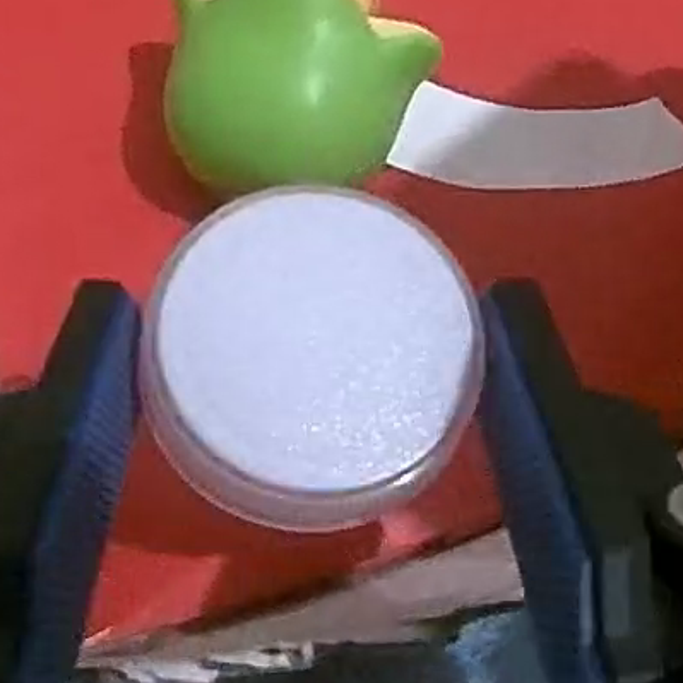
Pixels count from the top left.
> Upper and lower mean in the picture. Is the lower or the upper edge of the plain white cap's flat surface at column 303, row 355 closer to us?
The lower edge
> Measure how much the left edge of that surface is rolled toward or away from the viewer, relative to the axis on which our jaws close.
Toward the viewer by 1 degree
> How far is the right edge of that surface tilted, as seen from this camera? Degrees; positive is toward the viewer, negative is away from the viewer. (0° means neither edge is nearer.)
-2
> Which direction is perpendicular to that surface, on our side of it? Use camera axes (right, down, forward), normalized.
x=0.06, y=-0.31, z=-0.95
